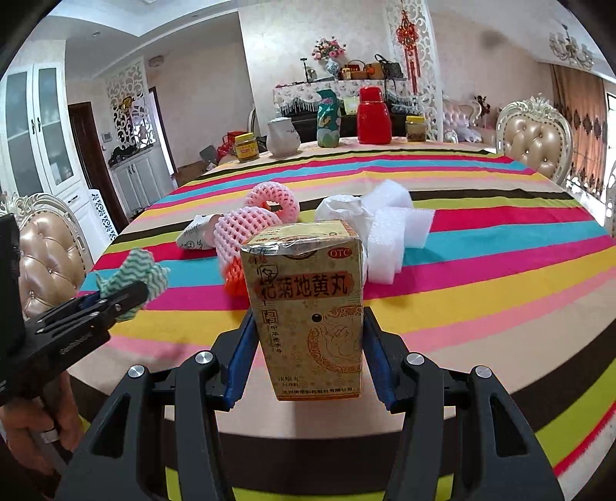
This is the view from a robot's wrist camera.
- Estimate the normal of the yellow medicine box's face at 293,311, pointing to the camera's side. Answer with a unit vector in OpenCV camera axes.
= (-0.07, 0.25, -0.96)
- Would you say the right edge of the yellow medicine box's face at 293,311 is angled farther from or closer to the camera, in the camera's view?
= Closer to the camera.
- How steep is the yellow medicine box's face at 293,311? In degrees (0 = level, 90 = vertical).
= 70 deg.
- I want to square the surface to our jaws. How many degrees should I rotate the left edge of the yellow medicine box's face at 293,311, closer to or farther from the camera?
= Turn it closer to the camera by 4 deg.
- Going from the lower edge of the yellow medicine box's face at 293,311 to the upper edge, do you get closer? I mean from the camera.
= Yes.
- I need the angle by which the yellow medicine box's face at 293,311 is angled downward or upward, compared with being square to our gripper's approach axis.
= Downward by 1 deg.
